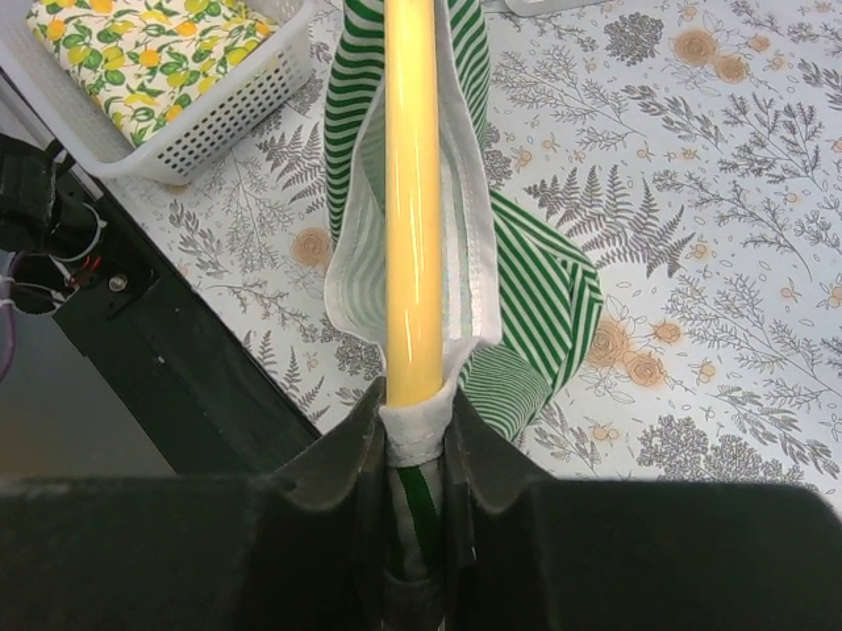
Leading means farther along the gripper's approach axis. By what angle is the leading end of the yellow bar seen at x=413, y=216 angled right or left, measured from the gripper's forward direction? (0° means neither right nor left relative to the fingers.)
left by 1 degree

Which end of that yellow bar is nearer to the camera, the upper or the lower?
lower

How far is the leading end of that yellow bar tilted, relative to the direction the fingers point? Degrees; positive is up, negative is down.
33

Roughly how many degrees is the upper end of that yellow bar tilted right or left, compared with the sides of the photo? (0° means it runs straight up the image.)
left by 1 degree

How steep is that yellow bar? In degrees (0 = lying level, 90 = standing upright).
6 degrees

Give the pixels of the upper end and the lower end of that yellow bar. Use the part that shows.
x=410, y=0 and x=416, y=405

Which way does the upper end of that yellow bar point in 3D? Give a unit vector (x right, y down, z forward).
x=-0.02, y=-0.99, z=0.13

